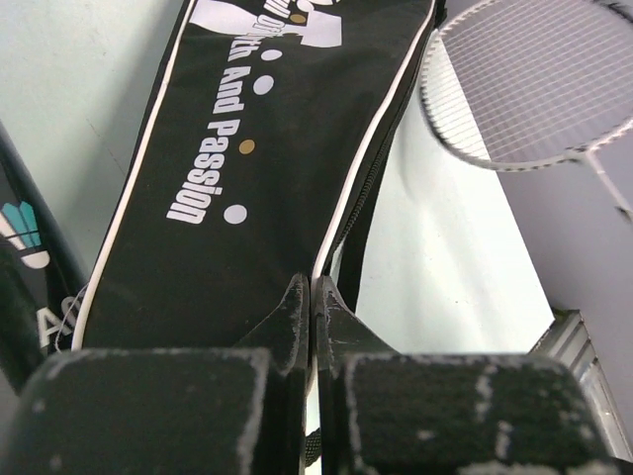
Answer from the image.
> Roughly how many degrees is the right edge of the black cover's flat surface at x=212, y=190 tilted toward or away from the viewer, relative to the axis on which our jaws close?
Toward by 5°.
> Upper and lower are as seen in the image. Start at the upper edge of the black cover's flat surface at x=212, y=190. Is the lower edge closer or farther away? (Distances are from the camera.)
Closer.
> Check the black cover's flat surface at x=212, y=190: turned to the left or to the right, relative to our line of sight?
Left.
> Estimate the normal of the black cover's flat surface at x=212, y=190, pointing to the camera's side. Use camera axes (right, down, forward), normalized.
[-0.11, -0.45, -0.89]
